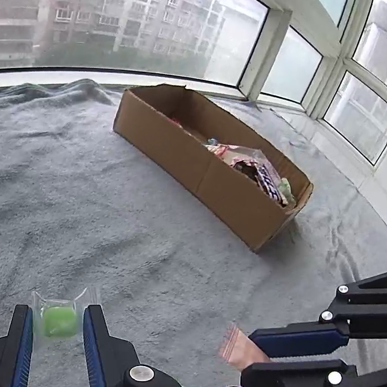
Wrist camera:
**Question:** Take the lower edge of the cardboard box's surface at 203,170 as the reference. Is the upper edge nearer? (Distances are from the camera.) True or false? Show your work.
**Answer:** Normal (right, down, forward): x=-0.54, y=0.32, z=-0.78
Result: true

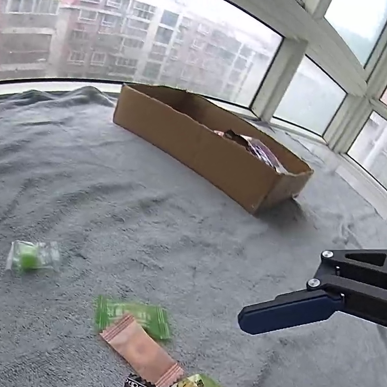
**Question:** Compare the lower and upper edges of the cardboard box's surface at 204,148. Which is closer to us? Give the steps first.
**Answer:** Normal (right, down, forward): x=-0.57, y=0.24, z=-0.78
Result: upper

